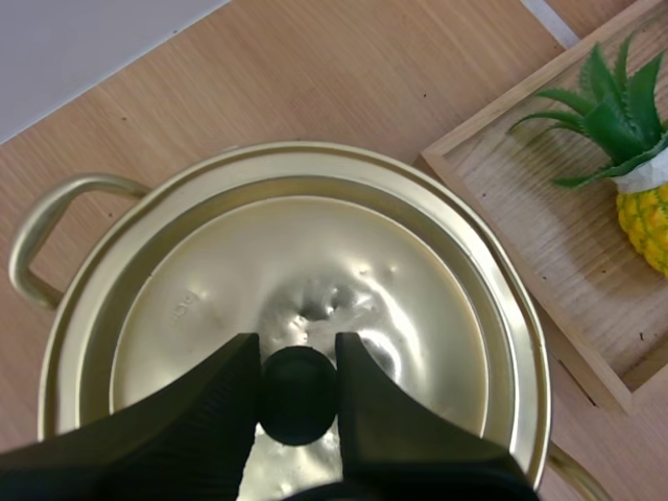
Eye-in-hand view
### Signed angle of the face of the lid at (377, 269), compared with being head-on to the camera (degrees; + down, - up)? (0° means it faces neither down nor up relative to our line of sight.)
-5

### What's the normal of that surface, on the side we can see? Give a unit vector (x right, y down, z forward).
[-0.01, -0.13, -0.99]

